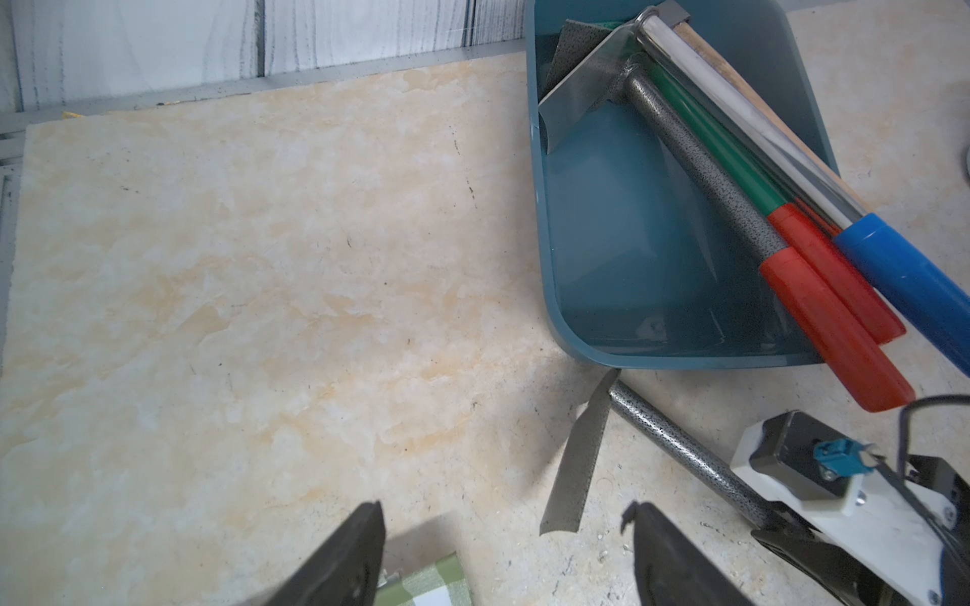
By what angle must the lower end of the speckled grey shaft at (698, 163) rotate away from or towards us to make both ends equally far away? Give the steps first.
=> Ends: lower (773, 255); upper (626, 75)
Axis, upper to lower (right, down, forward): [0.39, 0.83, -0.40]
Result: Turn it away from us by 24°
